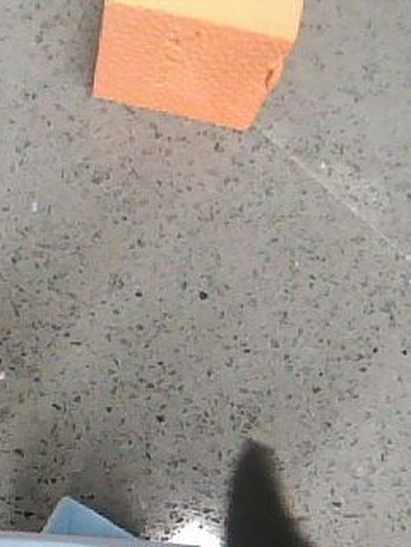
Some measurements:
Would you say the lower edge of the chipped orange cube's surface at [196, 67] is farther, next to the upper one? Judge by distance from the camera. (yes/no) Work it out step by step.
Normal (right, down, forward): [-0.18, 0.93, -0.31]
Result: yes

